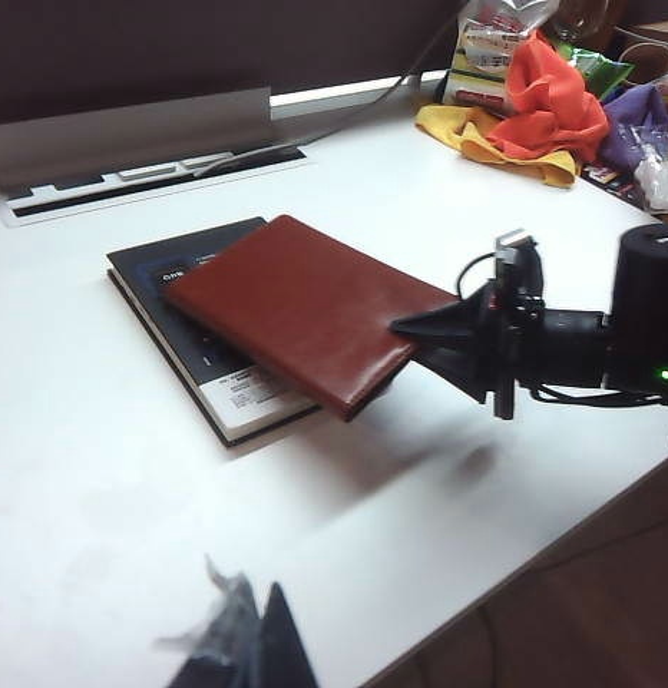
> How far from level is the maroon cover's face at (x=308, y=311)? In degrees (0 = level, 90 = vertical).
11°
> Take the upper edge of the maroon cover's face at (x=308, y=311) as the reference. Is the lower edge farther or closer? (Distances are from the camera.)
closer
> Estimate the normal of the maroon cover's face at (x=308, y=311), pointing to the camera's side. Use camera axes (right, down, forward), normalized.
x=-0.03, y=-0.71, z=-0.71
